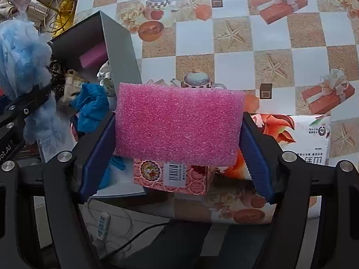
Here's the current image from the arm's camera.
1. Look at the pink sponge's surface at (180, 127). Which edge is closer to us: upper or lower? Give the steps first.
Normal (right, down, forward): (-0.09, 0.22, -0.97)
Result: Upper.
